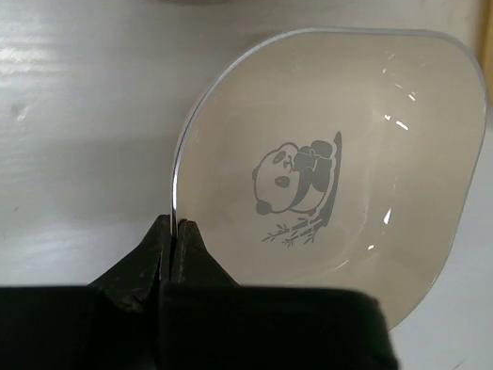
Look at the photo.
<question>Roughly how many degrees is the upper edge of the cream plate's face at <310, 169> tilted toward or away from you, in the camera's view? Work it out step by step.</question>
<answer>Normal (right, down, forward): (0.39, 0.32, -0.86)
Result: 20° toward</answer>
